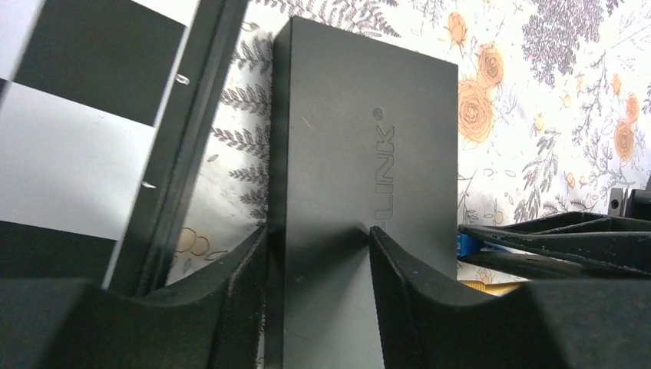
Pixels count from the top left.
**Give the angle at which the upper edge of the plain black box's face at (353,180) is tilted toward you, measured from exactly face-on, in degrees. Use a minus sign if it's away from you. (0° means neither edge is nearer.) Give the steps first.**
Normal (right, down, forward): (0.42, -0.04, -0.91)
Result: -4

